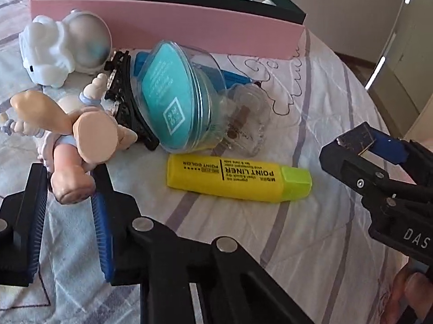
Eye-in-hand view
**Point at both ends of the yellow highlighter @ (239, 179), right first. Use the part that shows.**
(312, 184) and (165, 171)

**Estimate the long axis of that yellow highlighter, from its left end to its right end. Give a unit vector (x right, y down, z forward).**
[0.93, 0.13, 0.36]

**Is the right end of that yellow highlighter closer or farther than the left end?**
farther

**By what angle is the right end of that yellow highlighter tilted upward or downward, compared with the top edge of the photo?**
5 degrees downward

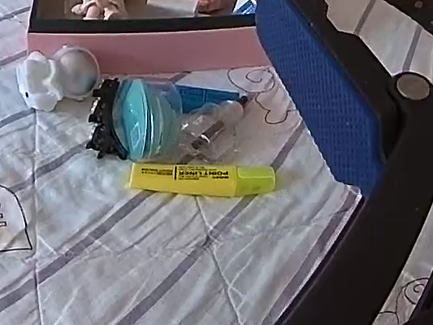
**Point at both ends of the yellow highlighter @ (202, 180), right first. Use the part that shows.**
(275, 182) and (130, 174)

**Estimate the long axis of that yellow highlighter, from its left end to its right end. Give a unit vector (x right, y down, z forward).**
[0.99, 0.09, 0.11]

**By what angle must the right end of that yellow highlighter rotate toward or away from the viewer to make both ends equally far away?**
turn it 5 degrees toward the viewer

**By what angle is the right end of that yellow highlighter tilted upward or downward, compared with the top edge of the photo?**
3 degrees downward

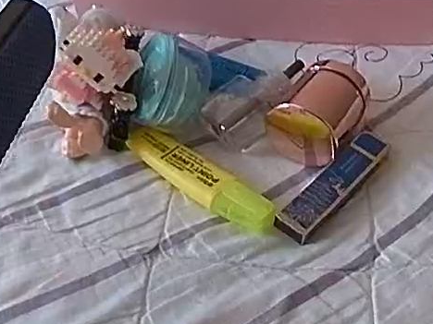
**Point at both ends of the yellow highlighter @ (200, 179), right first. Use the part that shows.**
(272, 225) and (131, 130)

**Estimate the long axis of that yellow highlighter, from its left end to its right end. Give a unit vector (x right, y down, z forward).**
[0.72, 0.48, -0.50]

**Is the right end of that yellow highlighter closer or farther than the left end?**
closer

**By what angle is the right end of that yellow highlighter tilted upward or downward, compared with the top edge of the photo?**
34 degrees downward

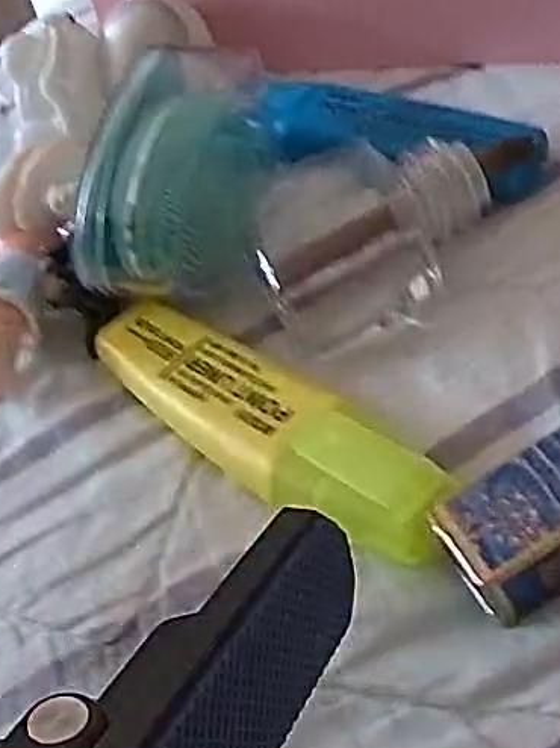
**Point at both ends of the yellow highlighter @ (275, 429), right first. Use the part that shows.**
(449, 538) and (110, 310)

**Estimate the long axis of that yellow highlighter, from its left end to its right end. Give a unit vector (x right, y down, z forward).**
[0.61, 0.36, -0.71]

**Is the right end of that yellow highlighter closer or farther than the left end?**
closer

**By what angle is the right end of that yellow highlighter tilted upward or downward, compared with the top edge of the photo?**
34 degrees downward

